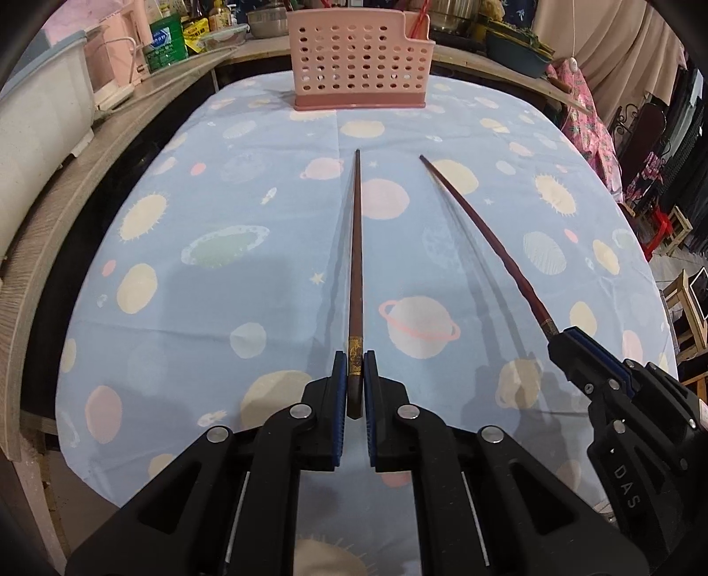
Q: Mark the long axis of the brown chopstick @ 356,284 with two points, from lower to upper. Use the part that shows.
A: 355,419 and 357,149
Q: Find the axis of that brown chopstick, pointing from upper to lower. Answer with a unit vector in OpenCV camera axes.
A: (-0.01, 0.77, -0.64)
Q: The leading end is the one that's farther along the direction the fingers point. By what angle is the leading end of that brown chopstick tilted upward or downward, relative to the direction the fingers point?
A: up by 35 deg
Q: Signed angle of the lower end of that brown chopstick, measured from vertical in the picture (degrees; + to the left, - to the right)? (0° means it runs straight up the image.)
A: 1
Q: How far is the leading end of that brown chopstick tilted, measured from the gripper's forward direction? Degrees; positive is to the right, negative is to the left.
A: 1
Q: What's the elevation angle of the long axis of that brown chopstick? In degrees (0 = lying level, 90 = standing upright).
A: 12 deg
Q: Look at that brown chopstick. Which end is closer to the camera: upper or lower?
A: lower
